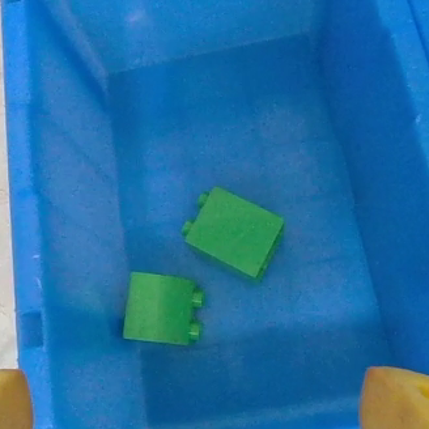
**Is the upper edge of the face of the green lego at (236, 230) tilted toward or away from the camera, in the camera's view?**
away

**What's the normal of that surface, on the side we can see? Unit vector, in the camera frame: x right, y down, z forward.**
x=-0.10, y=-0.23, z=-0.97

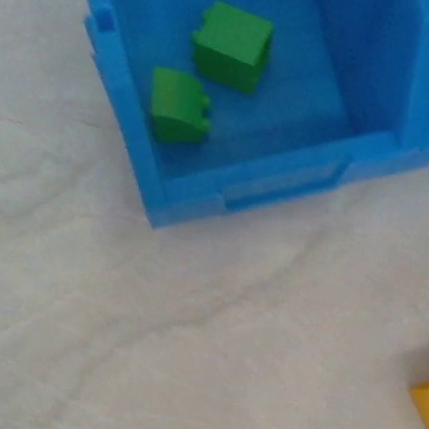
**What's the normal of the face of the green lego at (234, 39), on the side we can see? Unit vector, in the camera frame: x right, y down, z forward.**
x=-0.02, y=-0.26, z=-0.96

